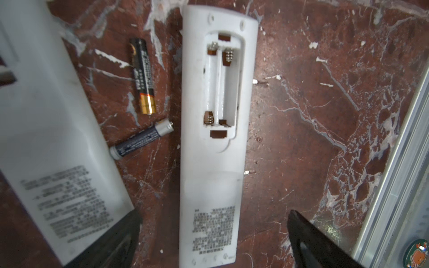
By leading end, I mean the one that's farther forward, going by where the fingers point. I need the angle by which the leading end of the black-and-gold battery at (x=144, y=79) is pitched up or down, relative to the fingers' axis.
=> 75° up
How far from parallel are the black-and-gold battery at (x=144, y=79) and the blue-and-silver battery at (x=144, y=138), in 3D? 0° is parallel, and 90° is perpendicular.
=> 69°
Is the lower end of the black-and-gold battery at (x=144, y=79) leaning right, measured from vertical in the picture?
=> yes
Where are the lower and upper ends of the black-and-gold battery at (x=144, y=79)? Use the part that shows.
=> (x=149, y=114) and (x=137, y=38)
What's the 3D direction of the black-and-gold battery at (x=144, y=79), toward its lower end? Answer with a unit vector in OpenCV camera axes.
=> (0.08, 0.97, 0.21)
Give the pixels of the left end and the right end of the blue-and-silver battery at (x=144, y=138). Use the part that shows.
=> (x=111, y=155) and (x=172, y=123)
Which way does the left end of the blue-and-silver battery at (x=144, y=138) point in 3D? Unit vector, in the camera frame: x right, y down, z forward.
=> (-0.88, 0.47, -0.13)
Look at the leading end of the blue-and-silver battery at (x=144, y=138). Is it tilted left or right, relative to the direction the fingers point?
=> right
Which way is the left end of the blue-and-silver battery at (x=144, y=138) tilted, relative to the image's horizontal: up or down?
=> down
